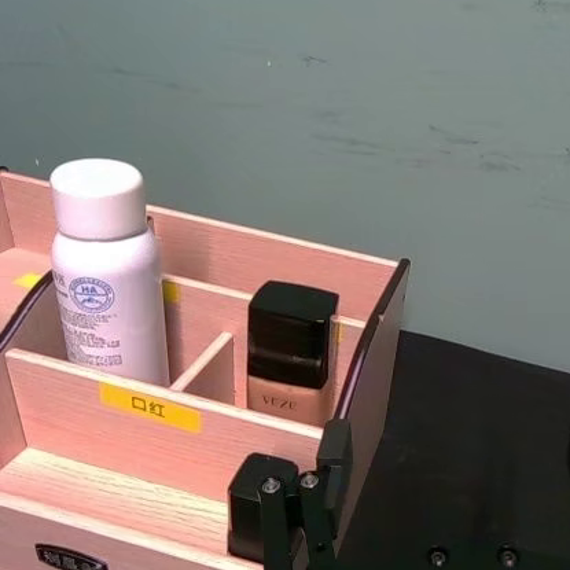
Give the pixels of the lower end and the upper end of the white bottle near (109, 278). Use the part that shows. (124, 394) and (93, 159)
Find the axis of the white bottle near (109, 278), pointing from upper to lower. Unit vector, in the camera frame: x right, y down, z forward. [0.00, 0.90, 0.44]
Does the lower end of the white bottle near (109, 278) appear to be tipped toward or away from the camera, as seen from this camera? Away from the camera
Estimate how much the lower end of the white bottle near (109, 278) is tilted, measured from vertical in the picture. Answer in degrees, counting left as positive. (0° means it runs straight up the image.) -8
